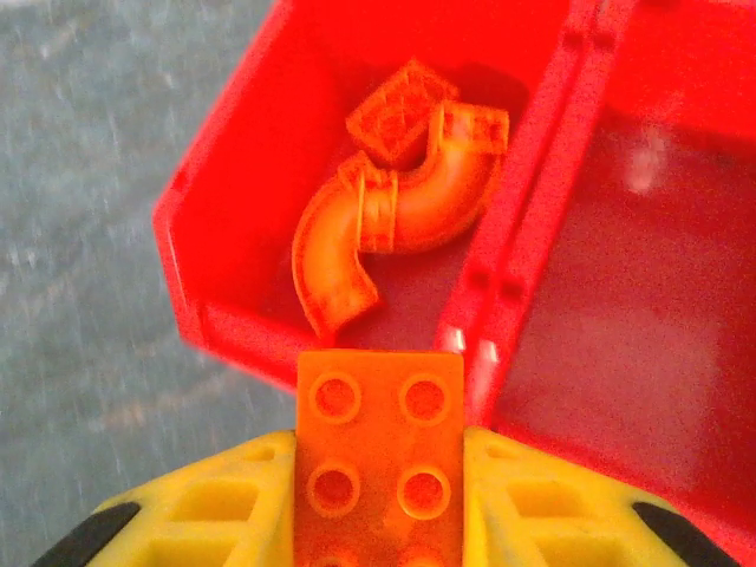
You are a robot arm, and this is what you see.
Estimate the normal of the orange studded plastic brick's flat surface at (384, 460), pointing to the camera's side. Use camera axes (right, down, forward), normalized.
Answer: x=-0.02, y=-0.15, z=-0.99
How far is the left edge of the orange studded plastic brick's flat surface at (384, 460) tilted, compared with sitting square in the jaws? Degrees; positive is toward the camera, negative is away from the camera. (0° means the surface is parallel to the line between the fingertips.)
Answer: 0
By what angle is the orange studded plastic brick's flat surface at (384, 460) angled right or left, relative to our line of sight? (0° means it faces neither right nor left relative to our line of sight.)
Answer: 0°.
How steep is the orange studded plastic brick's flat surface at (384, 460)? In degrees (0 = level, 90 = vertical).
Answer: 15°.
